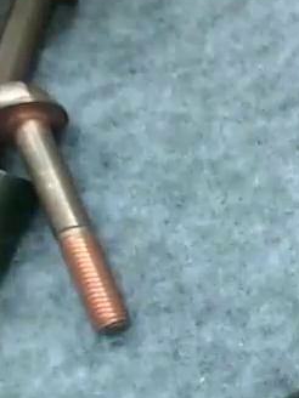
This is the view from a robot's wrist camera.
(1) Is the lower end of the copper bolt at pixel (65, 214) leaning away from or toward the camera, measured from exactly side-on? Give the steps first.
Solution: Ends: lower (115, 332); upper (10, 83)
Axis, upper to lower (right, down, forward): (0.33, 0.84, -0.43)
Result: toward the camera
